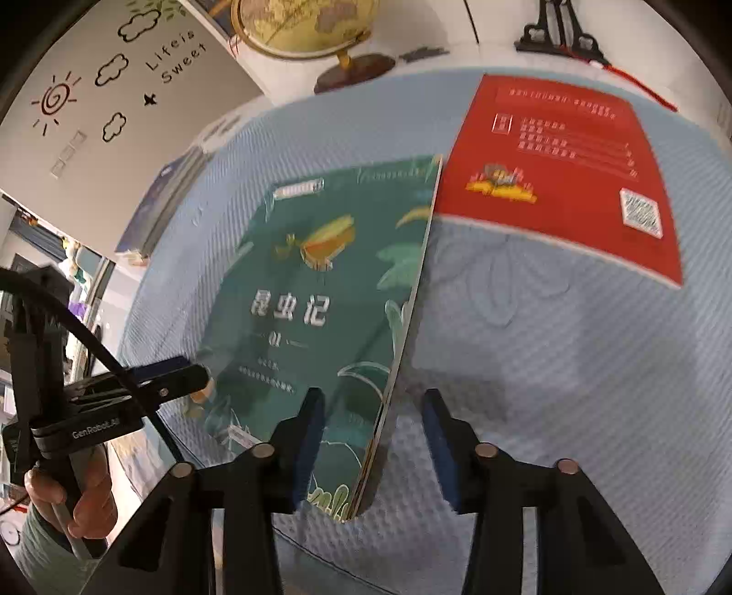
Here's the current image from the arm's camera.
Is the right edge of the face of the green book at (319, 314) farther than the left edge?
no
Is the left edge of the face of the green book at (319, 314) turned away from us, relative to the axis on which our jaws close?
yes
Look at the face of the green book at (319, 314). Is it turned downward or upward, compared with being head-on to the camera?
upward
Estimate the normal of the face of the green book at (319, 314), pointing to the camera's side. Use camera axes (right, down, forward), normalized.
[-0.40, -0.39, -0.83]
